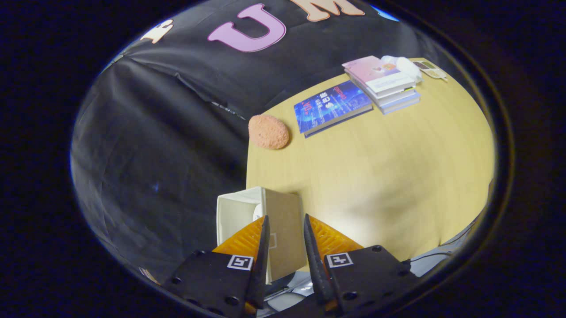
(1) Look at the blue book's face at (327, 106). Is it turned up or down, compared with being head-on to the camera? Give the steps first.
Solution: Normal (right, down, forward): [-0.60, -0.35, -0.73]
Result: up
